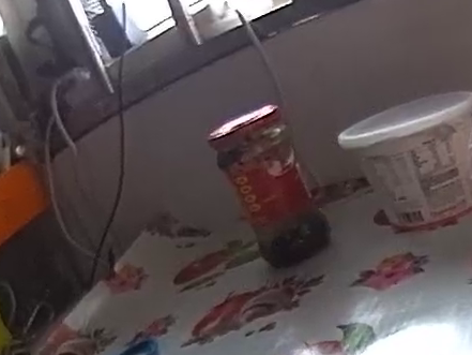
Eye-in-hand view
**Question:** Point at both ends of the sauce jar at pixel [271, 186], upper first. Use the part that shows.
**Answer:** [240, 114] and [303, 259]

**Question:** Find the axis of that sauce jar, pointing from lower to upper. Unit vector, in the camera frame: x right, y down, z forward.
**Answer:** [-0.42, -0.89, -0.16]

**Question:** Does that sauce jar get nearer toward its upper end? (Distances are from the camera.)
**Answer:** Yes.

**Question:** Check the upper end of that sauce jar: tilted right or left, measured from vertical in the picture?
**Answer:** Left.

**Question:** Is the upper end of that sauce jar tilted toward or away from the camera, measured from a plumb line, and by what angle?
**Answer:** 0°.

